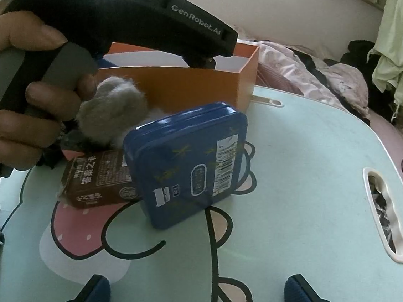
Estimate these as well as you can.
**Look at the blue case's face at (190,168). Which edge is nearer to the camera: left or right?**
Left

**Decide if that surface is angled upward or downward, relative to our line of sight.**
Down

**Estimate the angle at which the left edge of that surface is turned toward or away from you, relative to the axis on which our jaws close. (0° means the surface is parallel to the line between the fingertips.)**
29 degrees toward

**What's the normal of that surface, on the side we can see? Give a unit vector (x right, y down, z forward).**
[0.51, 0.51, -0.69]

